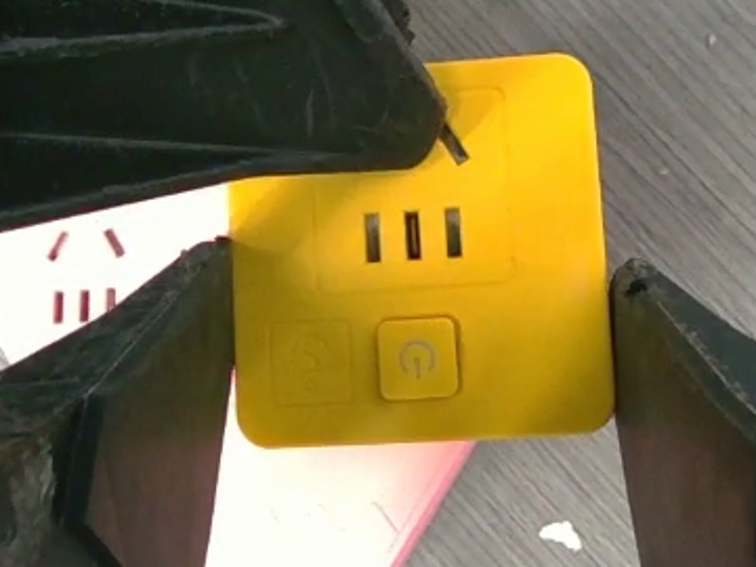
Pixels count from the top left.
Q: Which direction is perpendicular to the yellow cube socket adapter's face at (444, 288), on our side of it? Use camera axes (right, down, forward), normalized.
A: (-0.12, 0.03, -0.99)
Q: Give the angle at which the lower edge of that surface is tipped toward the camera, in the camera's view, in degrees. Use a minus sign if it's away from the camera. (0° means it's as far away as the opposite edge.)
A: -2
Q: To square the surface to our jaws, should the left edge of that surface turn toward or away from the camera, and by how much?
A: turn it 3 degrees toward the camera
